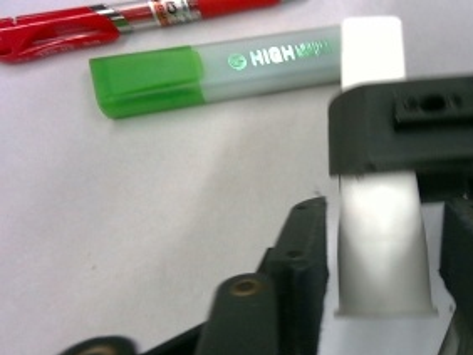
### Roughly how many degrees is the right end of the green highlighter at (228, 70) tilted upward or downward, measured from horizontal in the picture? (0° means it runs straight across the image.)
9° upward.

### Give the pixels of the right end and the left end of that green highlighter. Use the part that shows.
(343, 52) and (94, 92)

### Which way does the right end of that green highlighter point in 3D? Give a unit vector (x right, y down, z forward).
[0.97, -0.24, -0.03]

